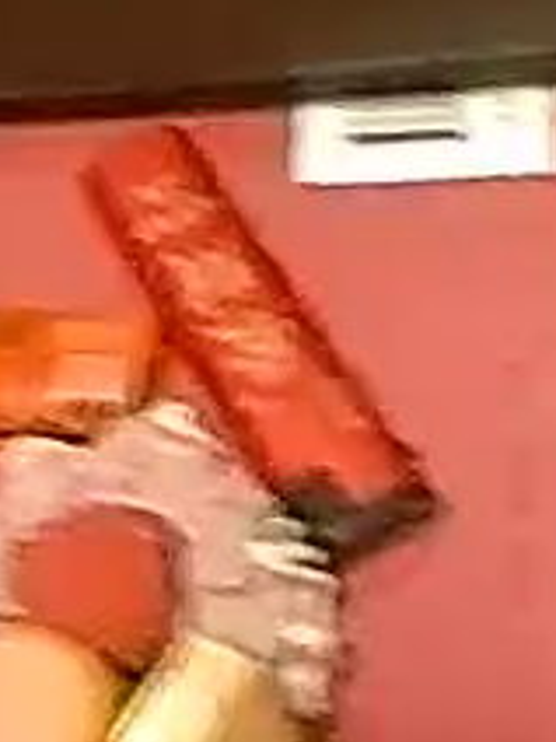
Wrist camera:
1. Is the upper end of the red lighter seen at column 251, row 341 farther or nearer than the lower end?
Farther
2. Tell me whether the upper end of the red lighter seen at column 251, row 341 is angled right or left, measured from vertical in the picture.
Left
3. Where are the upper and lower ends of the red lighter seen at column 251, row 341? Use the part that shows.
column 124, row 134 and column 384, row 544
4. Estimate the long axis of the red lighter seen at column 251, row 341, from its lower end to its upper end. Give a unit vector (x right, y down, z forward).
(-0.45, -0.73, 0.51)
